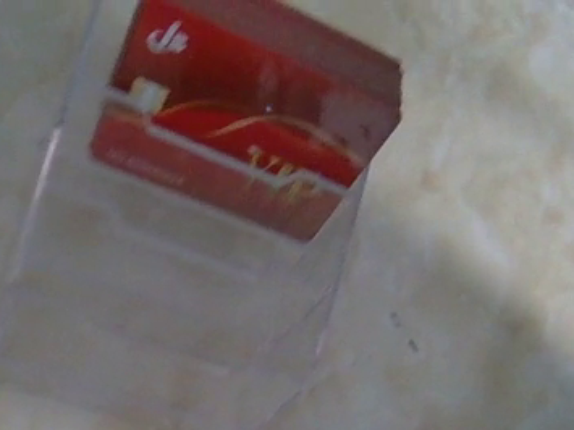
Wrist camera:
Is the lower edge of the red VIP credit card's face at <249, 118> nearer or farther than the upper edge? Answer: farther
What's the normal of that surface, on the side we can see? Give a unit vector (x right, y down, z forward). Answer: [0.11, 0.56, -0.82]
